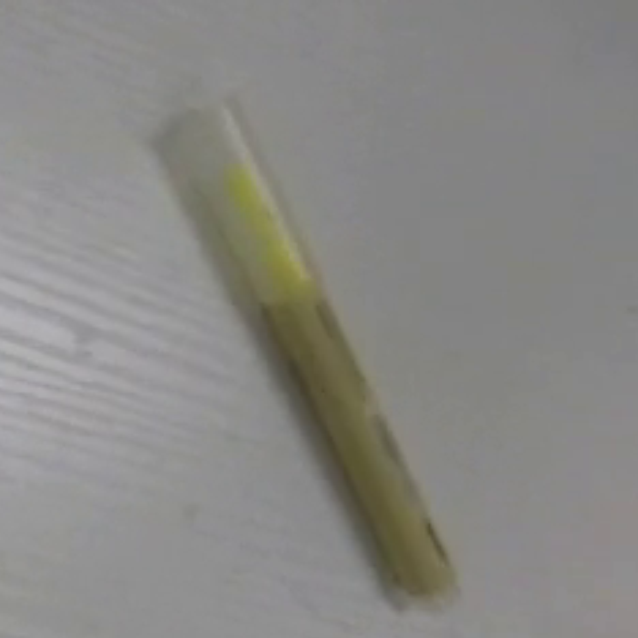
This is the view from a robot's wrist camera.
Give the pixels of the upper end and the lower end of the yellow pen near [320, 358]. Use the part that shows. [198, 107] and [436, 600]
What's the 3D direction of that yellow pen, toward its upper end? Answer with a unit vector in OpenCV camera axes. x=-0.44, y=-0.86, z=-0.24
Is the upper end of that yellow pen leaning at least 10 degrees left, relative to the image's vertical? yes
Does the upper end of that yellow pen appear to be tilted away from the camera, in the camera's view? no
